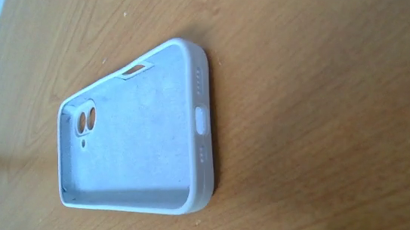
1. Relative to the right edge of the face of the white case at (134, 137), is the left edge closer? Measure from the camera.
no
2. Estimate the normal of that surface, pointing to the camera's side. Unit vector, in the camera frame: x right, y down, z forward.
[-0.73, -0.08, -0.67]
